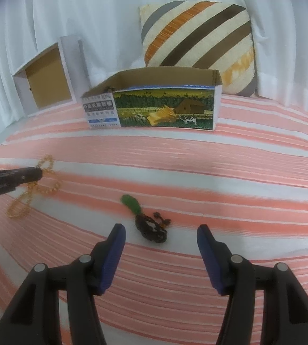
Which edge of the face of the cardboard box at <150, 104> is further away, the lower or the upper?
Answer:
Lower
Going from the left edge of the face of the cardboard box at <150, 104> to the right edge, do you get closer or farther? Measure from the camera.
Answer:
Closer
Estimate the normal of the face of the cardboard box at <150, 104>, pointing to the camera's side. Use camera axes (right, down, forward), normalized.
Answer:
x=-0.26, y=0.70, z=-0.67
